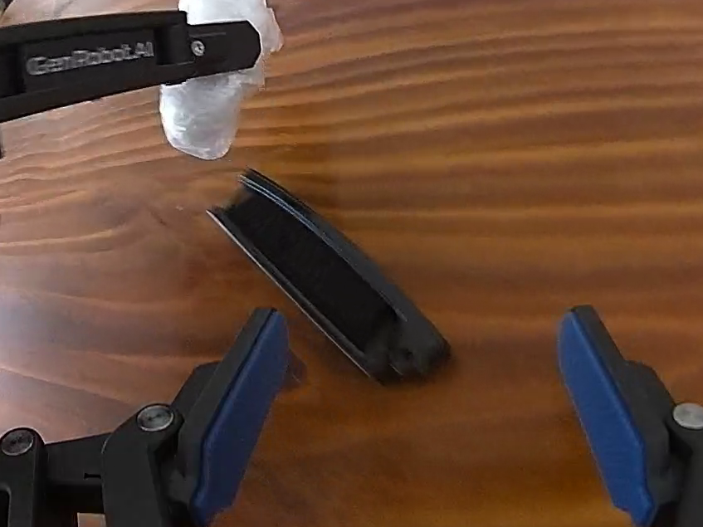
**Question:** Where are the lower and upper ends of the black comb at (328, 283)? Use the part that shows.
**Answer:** (426, 378) and (235, 183)

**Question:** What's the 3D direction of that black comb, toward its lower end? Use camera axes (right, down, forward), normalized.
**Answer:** [0.62, 0.59, -0.51]

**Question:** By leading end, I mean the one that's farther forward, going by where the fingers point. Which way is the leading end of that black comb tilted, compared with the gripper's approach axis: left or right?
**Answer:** left

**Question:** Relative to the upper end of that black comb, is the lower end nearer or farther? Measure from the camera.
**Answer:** nearer

